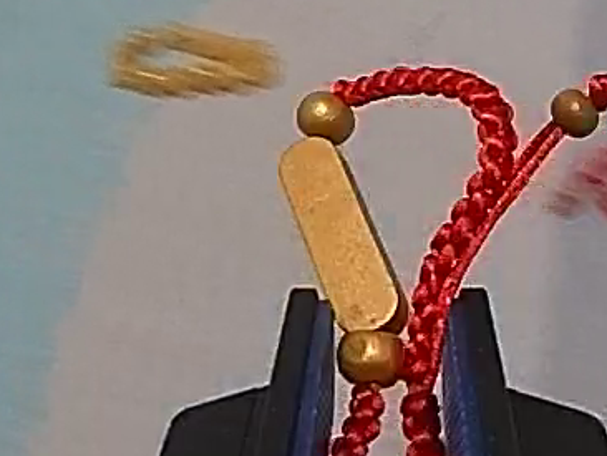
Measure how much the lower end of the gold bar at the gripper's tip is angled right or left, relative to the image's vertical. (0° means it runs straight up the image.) 22 deg right
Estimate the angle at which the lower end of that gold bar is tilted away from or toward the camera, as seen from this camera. 38 deg toward the camera
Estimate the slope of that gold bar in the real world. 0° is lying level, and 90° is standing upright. 4 deg
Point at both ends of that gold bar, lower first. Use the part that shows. (381,334) and (301,138)
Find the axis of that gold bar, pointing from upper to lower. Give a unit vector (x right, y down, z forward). [0.27, 0.73, -0.62]
